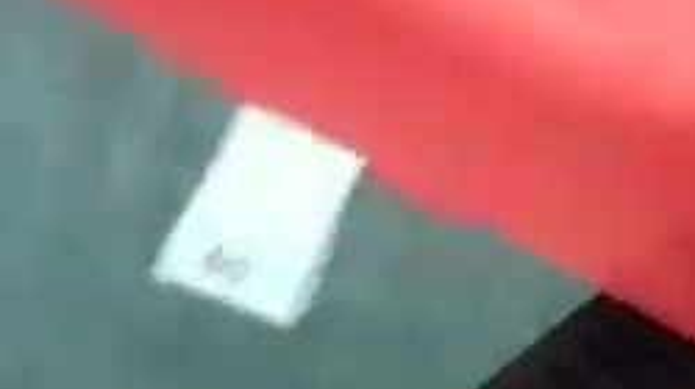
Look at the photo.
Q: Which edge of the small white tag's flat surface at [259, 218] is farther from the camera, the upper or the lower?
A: The lower edge
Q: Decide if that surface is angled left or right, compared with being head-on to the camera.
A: Left
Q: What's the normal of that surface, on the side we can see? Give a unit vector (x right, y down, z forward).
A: [-0.33, 0.47, -0.82]
